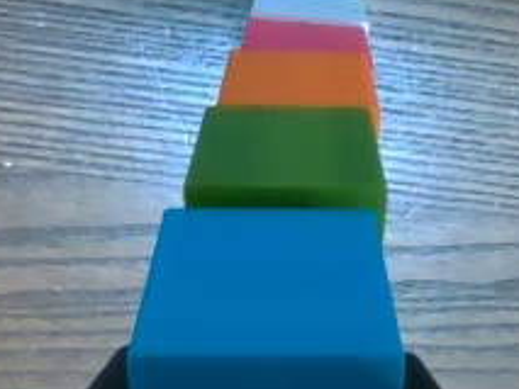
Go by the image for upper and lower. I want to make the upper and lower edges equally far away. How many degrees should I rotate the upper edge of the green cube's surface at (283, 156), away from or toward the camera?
Turn it toward the camera by 59 degrees.
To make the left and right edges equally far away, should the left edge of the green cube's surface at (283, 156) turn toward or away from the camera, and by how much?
Turn it away from the camera by 1 degree.
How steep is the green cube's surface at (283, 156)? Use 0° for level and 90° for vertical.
85 degrees.
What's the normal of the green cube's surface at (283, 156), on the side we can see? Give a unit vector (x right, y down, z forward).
x=0.00, y=-0.84, z=-0.55
